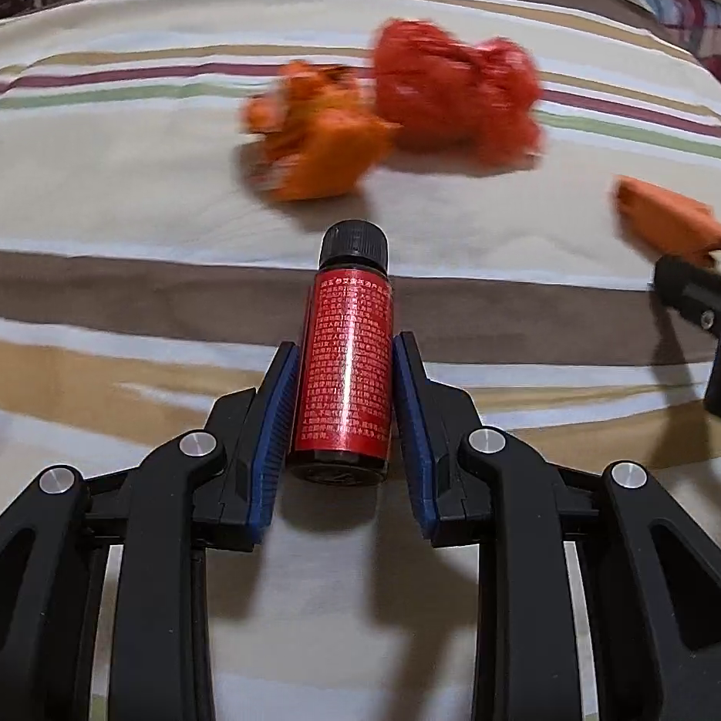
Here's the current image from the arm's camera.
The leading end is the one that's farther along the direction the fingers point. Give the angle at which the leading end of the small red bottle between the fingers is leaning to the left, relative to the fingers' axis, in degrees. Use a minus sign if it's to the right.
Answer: -5
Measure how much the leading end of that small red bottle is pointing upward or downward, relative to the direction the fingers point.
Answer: 32 deg up
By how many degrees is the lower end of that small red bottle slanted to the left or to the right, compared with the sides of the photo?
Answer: 4 deg left
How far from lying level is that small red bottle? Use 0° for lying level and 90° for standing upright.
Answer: 4 deg
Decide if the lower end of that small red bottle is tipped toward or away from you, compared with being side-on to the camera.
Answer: Toward
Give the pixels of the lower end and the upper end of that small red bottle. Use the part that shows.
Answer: x=339, y=484 and x=359, y=220
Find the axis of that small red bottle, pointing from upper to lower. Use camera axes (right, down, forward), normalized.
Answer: x=-0.05, y=0.88, z=-0.47
